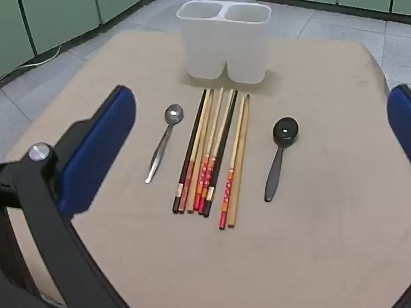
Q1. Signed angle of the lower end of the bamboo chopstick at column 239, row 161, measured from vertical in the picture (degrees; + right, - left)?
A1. -8

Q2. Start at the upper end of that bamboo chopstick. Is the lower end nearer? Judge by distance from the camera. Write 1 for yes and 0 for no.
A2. 1

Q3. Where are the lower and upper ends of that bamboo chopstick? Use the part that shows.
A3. column 230, row 227 and column 248, row 94

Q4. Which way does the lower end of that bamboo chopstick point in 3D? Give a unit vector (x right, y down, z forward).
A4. [-0.19, 0.77, -0.61]

